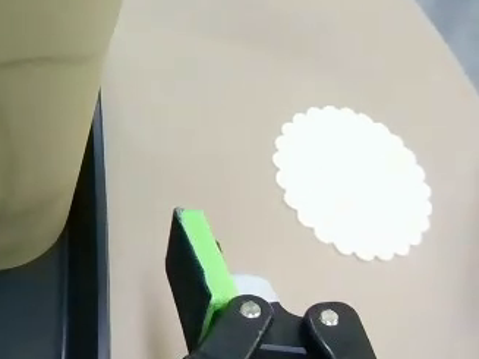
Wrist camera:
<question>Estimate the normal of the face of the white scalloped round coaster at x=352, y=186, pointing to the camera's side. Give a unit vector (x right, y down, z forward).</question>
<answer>[0.30, -0.59, -0.75]</answer>
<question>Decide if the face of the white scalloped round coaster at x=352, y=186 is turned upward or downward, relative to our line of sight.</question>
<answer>upward</answer>
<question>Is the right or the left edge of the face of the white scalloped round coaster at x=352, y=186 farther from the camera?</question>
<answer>the right edge</answer>
